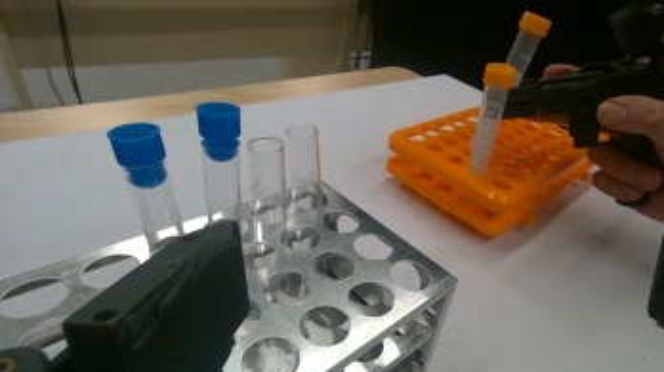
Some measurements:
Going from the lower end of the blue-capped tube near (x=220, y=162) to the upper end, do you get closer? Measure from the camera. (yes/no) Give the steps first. Ends: upper (x=216, y=101); lower (x=225, y=221)
Axis, lower to upper (right, down, forward): [0.10, -0.84, -0.54]
Result: Yes.
